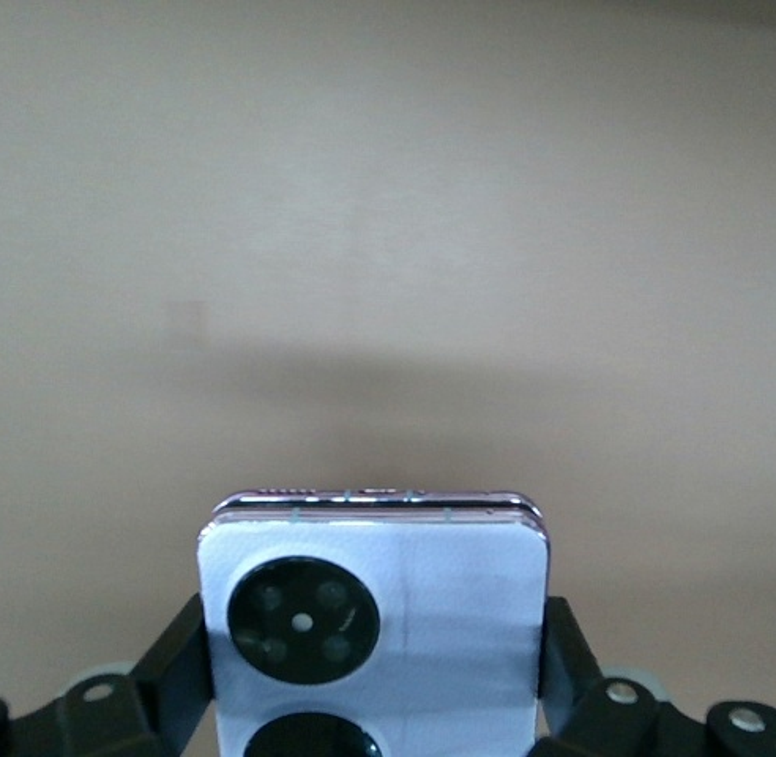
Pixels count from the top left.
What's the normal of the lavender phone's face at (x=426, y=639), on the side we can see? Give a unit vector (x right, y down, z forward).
(0.01, 0.25, -0.97)

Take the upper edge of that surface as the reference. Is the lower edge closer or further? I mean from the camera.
further

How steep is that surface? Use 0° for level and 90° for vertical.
6 degrees

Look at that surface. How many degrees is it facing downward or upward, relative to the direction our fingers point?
10 degrees downward

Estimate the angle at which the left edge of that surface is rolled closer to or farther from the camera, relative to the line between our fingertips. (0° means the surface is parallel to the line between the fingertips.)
3 degrees closer to the camera

